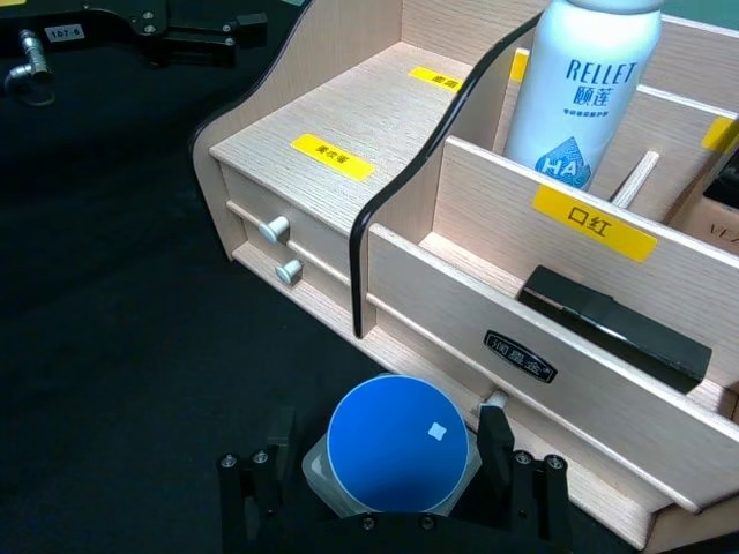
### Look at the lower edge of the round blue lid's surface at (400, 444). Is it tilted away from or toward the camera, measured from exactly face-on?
Toward

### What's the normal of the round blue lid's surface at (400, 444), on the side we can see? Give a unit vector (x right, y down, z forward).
(-0.03, -0.64, -0.77)

